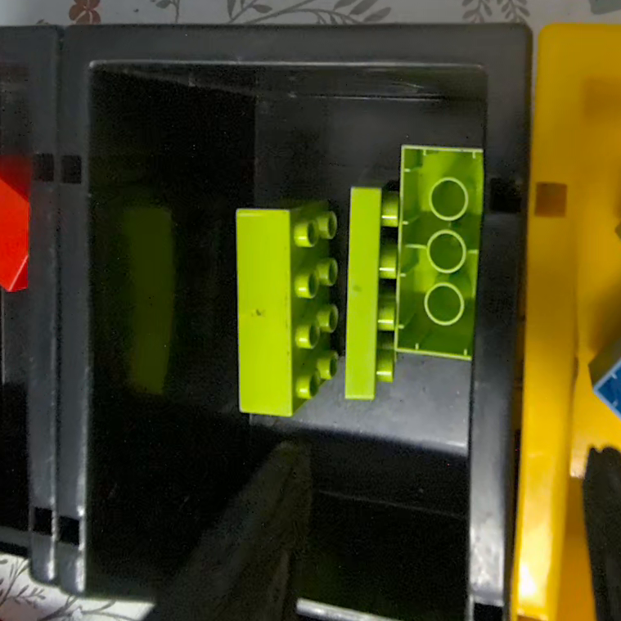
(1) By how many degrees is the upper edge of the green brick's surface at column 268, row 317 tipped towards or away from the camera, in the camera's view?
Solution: Towards the camera by 16 degrees.
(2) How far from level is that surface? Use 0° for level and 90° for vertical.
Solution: 1 degree.
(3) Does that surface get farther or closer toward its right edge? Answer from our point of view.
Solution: Closer.
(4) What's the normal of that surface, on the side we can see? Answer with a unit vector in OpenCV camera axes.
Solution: [-0.42, 0.25, -0.88]
